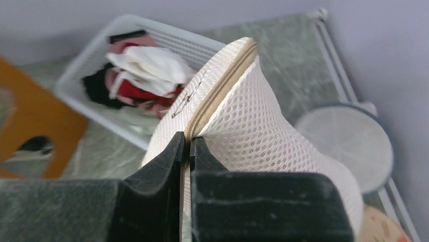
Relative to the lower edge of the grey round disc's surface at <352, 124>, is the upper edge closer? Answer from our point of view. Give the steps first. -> Normal (right, down, forward): [-0.30, -0.19, -0.94]
Result: No.
